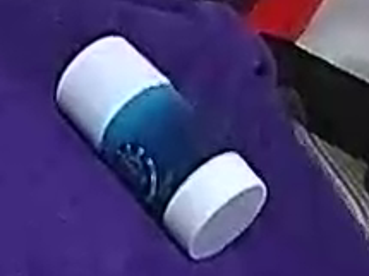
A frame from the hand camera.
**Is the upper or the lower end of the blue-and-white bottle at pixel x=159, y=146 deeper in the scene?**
Upper.

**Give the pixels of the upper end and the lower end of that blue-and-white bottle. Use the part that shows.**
x=77, y=55 and x=237, y=241

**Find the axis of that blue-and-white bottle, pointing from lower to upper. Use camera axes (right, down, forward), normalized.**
x=-0.62, y=-0.68, z=0.39

